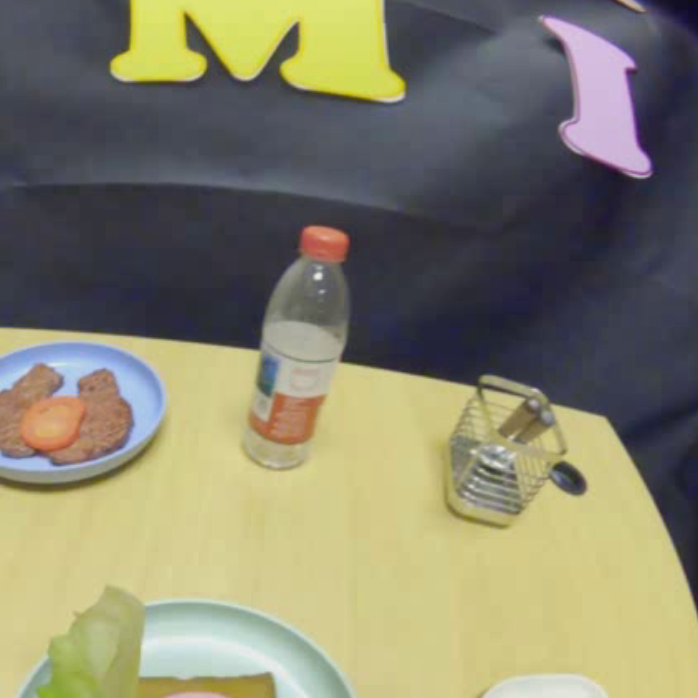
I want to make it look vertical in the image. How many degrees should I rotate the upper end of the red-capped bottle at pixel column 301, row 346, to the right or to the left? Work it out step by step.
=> Ends: upper column 325, row 226; lower column 268, row 467
Result: turn it to the left by 13 degrees
